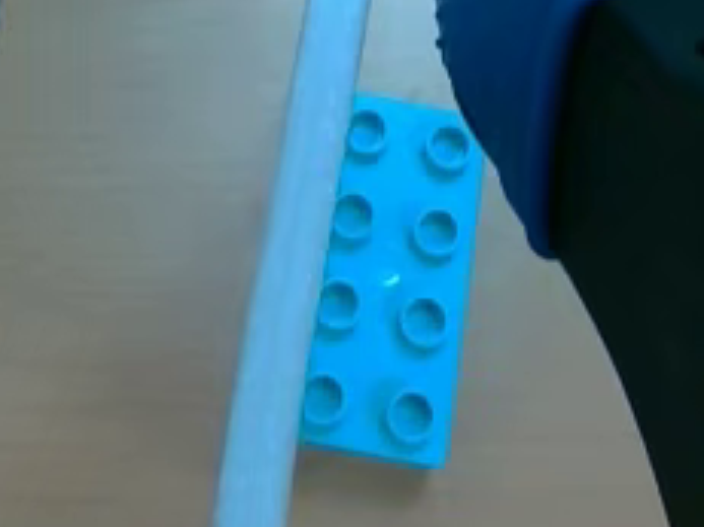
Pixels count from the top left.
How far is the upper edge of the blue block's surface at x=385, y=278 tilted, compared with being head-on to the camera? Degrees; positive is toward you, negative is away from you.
-2
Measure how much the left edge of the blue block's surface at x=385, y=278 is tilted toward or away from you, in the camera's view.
5 degrees toward
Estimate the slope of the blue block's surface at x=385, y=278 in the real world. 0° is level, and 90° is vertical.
3 degrees
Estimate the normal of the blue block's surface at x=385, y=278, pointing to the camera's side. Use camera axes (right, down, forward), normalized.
x=0.05, y=-0.05, z=-1.00
